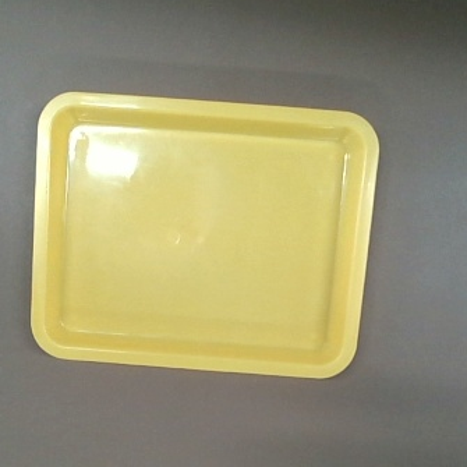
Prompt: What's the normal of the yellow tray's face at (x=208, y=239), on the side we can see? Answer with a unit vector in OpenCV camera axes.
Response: [0.06, -0.01, -1.00]

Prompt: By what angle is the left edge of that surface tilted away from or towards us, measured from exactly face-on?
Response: 1° towards.

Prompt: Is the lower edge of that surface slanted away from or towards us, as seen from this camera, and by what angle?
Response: 0°.

